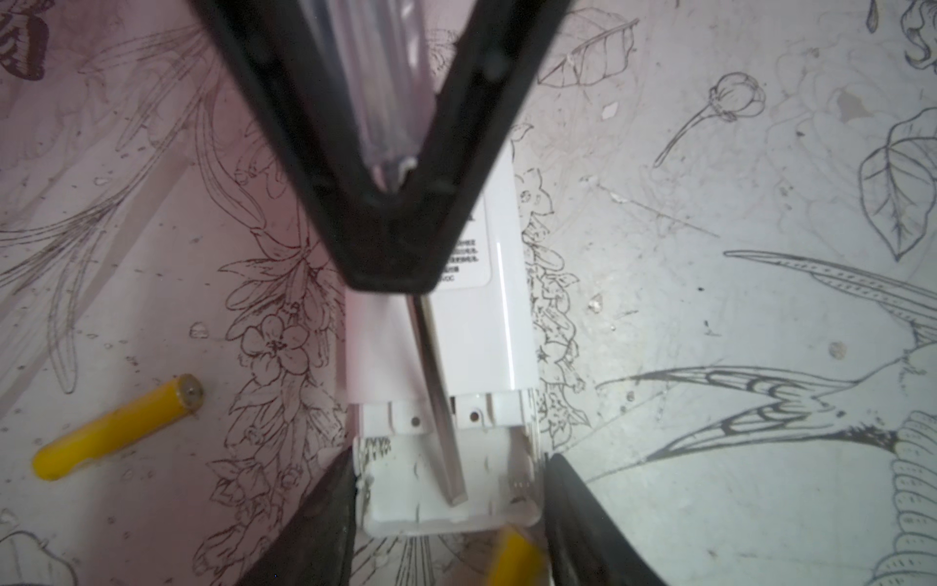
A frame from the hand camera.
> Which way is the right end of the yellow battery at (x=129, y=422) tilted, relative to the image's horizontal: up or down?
Up
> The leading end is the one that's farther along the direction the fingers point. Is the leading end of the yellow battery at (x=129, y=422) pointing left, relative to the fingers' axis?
No
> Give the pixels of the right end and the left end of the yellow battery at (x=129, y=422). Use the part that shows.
(x=201, y=385) and (x=34, y=471)
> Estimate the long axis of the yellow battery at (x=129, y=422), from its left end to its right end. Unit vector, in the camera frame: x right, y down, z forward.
(0.89, -0.44, 0.13)
